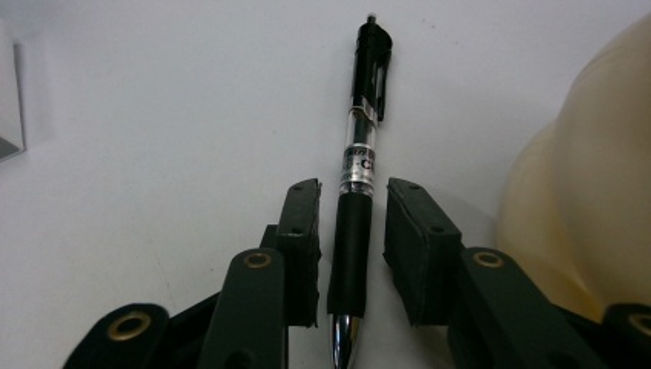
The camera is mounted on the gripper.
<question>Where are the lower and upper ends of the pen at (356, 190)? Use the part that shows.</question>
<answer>(337, 368) and (375, 14)</answer>
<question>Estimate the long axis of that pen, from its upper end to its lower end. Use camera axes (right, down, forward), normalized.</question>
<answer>(-0.14, 0.89, -0.43)</answer>
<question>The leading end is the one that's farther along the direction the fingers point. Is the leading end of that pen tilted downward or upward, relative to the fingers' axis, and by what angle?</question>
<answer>46 degrees up</answer>
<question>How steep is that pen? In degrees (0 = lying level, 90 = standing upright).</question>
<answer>1 degree</answer>
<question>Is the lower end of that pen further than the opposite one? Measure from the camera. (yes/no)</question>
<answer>No</answer>
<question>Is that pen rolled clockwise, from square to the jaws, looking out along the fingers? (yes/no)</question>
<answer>Yes</answer>
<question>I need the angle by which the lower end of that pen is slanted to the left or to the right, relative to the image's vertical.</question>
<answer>6 degrees left</answer>
